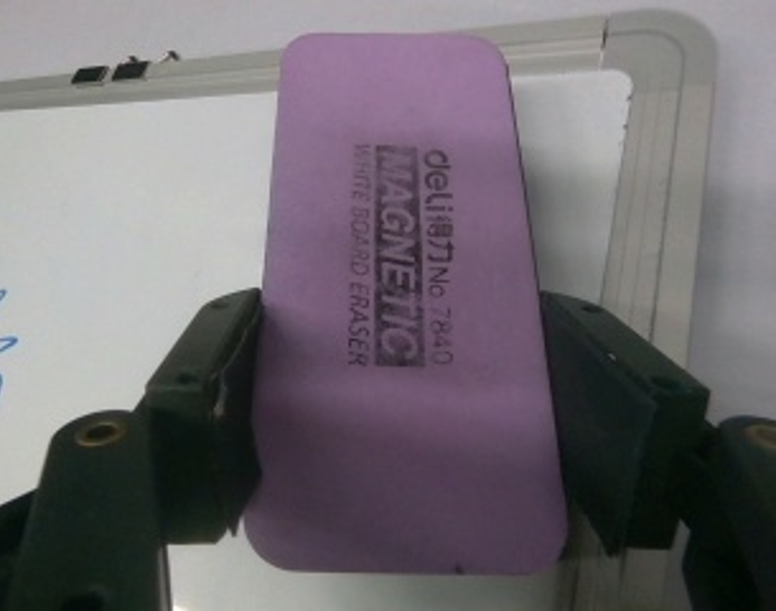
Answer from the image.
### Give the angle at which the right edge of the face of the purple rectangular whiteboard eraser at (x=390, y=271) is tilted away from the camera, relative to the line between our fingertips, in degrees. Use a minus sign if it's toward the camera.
-3

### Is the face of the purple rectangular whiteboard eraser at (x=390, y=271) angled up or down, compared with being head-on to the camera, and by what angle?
25° up

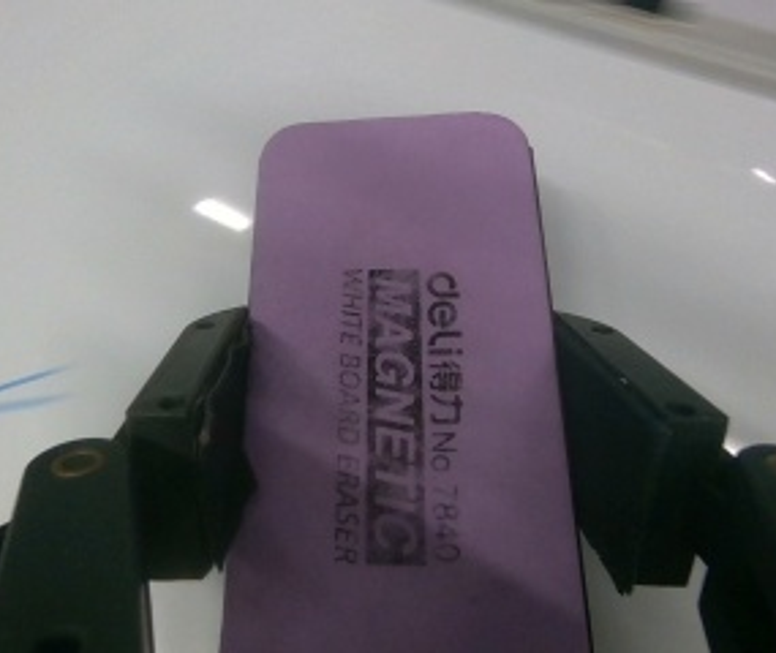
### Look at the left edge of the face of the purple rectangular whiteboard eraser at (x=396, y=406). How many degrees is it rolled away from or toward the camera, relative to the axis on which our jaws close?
7° away from the camera

